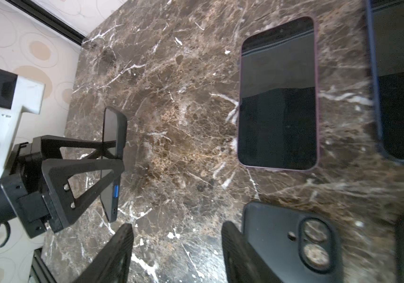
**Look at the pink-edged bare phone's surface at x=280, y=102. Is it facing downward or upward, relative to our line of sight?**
up

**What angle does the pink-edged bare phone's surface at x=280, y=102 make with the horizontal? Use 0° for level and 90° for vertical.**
1°

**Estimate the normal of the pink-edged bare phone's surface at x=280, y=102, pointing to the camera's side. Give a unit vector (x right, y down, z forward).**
x=-0.49, y=-0.15, z=-0.86

